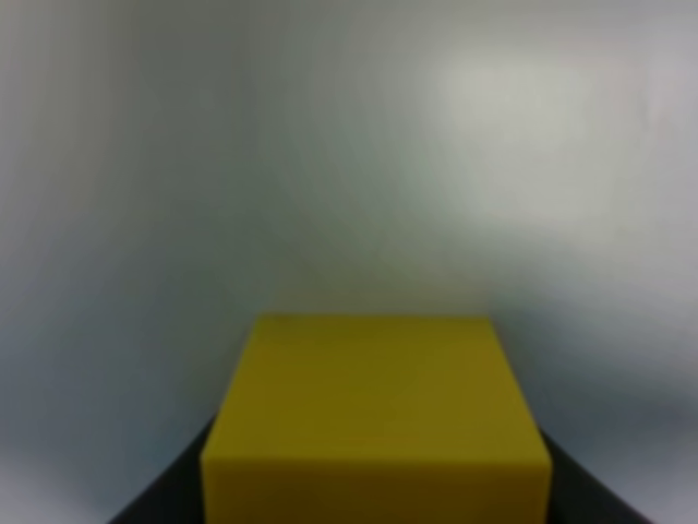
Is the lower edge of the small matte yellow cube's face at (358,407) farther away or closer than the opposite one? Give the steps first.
Normal (right, down, forward): x=0.01, y=-0.91, z=-0.42
Result: closer
